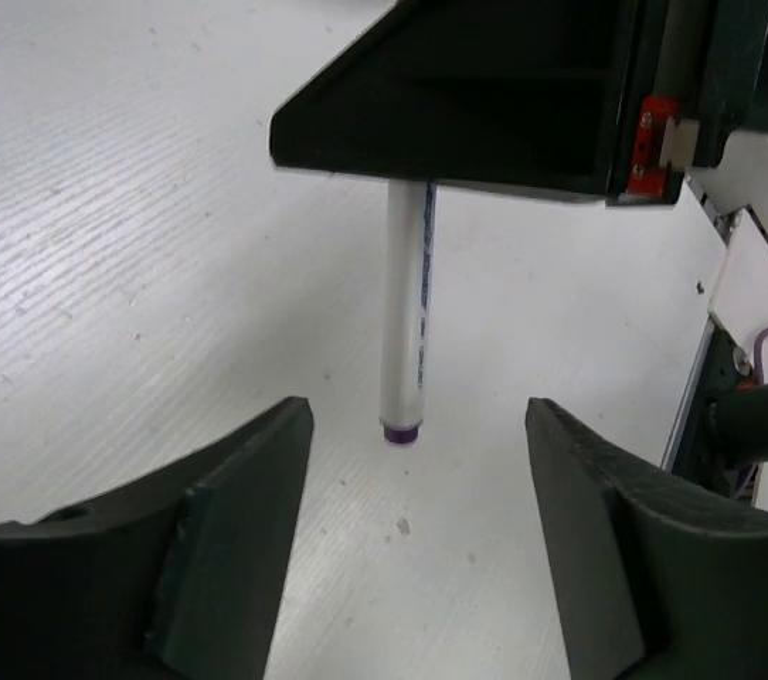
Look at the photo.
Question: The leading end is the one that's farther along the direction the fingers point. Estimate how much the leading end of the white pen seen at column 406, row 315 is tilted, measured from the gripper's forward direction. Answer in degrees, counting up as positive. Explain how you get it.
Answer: Ends: upper column 413, row 182; lower column 399, row 445
Axis, lower to upper (right, down, forward): (0.04, -0.97, -0.24)
Fingers: (0.06, -0.77, 0.64)
Result: 53

